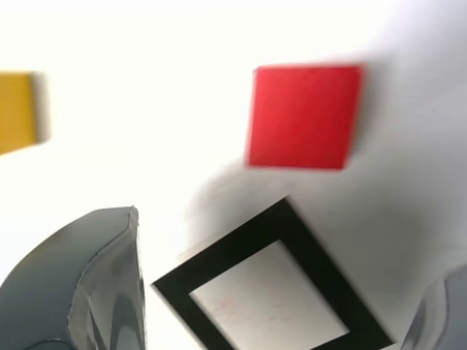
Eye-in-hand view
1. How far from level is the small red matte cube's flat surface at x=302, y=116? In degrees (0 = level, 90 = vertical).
1 deg.
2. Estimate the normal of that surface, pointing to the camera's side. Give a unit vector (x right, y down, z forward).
(-0.07, 0.21, -0.98)
